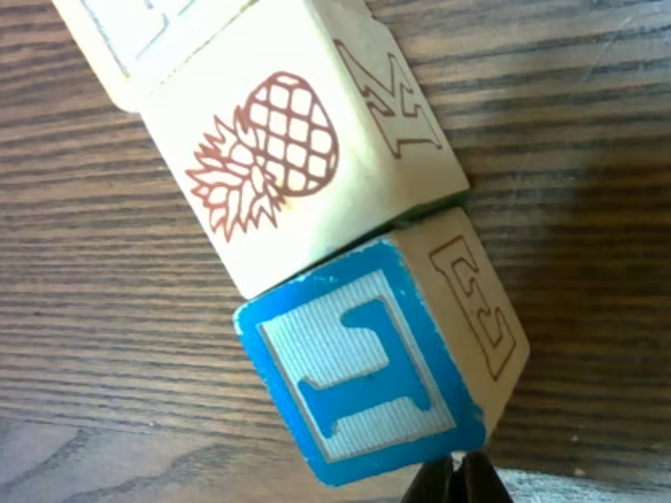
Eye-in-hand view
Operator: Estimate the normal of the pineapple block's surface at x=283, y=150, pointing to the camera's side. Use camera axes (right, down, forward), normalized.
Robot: x=-0.45, y=0.19, z=-0.87
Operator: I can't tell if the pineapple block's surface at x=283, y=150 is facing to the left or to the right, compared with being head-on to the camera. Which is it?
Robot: to the left
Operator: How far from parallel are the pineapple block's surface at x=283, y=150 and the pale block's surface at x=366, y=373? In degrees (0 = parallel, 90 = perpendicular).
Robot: 1 degree
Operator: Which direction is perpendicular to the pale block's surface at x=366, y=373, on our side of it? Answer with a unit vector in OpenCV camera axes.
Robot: x=-0.45, y=0.19, z=-0.87
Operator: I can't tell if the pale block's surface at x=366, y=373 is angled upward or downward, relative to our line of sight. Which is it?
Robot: downward
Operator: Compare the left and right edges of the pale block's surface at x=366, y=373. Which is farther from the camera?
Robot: the left edge
